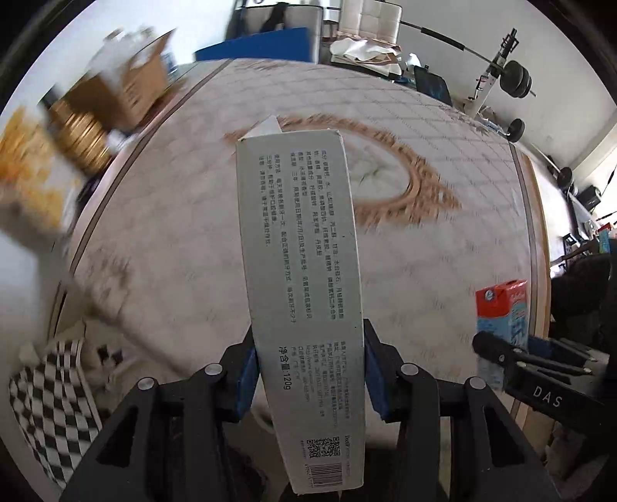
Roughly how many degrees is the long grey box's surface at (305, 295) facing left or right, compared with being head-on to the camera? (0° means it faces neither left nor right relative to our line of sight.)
1 degree right
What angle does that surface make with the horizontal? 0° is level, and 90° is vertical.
18 degrees
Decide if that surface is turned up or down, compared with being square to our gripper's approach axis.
Up
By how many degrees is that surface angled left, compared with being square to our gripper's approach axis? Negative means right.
-1
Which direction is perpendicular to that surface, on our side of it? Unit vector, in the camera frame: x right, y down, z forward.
[0.03, -0.03, -1.00]
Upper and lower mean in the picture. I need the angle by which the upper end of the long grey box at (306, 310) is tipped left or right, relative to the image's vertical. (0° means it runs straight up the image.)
6 degrees left
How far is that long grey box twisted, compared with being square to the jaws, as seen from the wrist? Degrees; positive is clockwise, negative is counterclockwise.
-6
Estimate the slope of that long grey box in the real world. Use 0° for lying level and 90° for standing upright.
19 degrees
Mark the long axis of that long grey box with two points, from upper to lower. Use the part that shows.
(288, 124) and (327, 492)
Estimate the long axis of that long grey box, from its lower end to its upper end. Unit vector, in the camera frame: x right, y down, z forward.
[-0.10, -0.99, 0.03]
